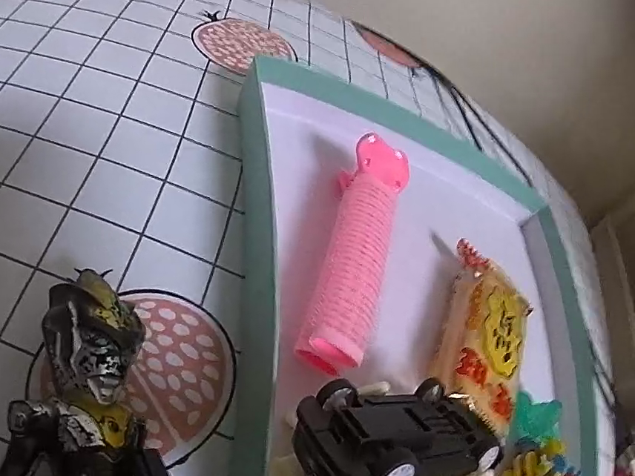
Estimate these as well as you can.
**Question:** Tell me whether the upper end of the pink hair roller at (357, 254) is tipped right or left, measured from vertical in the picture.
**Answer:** right

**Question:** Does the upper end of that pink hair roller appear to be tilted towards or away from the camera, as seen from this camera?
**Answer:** away

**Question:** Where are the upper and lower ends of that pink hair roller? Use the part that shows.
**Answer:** (383, 135) and (318, 370)

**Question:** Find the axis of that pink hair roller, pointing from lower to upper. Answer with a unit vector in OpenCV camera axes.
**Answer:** (0.28, -0.70, 0.65)

